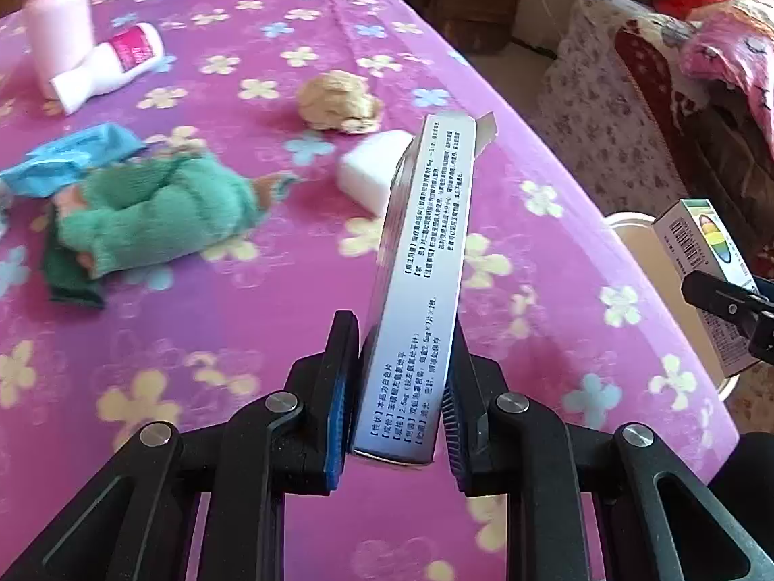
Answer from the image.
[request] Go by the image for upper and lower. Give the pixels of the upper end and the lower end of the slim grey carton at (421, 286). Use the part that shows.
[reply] (451, 107) and (386, 462)
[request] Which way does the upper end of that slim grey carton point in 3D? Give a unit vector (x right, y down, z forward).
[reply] (0.20, -0.88, 0.43)
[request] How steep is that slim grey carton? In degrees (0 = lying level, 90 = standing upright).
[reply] 7°
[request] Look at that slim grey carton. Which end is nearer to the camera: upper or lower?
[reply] the lower end
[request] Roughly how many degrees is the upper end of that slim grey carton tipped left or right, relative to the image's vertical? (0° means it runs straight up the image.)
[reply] 10° right
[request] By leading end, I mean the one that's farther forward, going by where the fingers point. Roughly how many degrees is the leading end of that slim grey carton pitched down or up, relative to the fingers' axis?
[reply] 40° up
